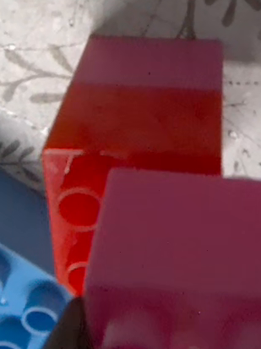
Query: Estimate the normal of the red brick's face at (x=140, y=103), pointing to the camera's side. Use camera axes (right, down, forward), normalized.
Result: (-0.05, -0.71, -0.70)
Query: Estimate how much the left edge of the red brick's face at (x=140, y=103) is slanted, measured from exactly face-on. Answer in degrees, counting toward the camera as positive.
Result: -3
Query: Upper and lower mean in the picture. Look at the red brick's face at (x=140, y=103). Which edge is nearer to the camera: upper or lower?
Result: Lower
